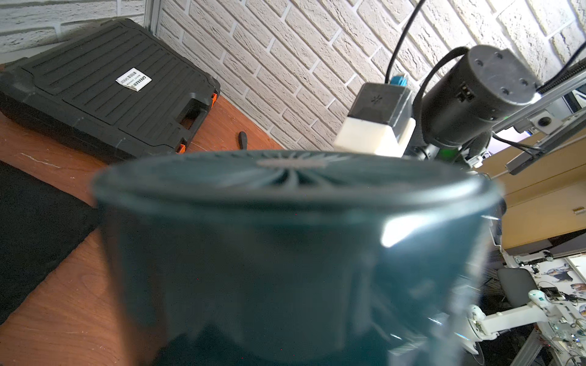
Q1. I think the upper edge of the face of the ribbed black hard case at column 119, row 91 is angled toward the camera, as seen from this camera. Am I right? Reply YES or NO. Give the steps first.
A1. Normal (right, down, forward): x=0.59, y=-0.47, z=-0.65
Result: NO

